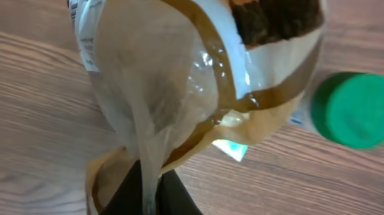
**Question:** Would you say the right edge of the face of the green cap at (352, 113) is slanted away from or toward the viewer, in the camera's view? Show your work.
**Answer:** Normal (right, down, forward): x=0.20, y=0.20, z=-0.96
Result: away

